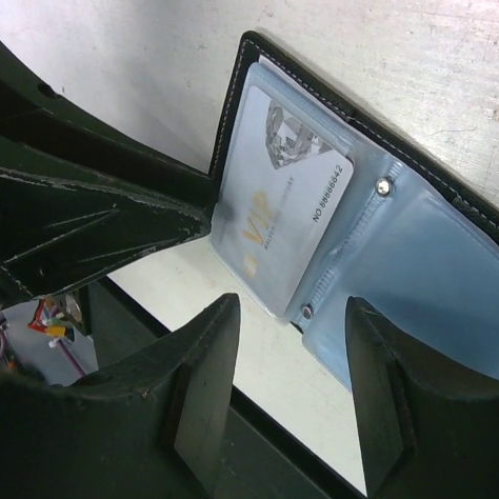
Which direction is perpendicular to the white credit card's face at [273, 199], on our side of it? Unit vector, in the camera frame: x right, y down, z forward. (-0.77, 0.31, -0.56)
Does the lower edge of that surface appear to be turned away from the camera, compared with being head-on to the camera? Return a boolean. True
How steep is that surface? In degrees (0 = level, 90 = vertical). 4 deg
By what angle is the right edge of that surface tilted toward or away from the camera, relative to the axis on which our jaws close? 44 deg toward
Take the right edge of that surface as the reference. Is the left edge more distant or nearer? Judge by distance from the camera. More distant
